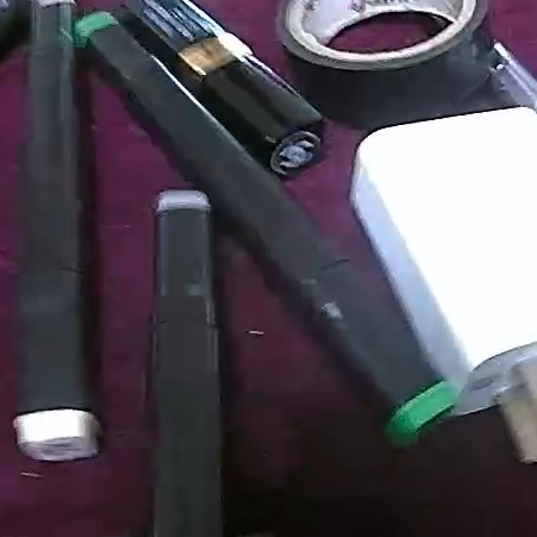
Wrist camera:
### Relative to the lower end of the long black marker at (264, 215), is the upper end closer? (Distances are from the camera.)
No.

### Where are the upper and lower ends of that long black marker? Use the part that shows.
(81, 20) and (434, 421)

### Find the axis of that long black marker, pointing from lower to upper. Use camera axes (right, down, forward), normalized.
(-0.56, -0.68, 0.48)

